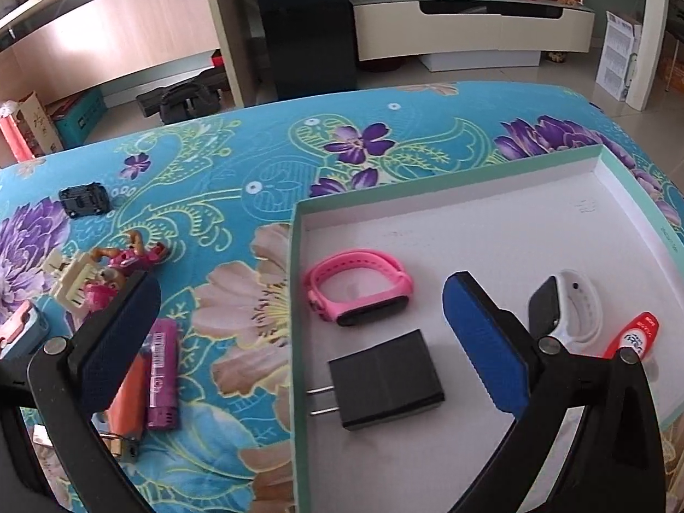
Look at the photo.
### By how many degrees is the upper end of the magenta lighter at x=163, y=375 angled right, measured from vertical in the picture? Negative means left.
1

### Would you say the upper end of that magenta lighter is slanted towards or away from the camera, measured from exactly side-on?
Away.

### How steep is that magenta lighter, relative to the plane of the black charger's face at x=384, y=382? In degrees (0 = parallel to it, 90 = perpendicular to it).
2°.

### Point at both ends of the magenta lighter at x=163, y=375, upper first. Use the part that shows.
x=165, y=318 and x=164, y=432

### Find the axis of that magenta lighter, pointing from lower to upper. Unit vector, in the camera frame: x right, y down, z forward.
x=-0.26, y=-0.77, z=0.59

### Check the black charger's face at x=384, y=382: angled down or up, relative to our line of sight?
Up.

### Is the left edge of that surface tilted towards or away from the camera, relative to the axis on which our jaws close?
Away.

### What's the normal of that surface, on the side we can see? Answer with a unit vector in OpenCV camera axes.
x=-0.19, y=-0.59, z=-0.78

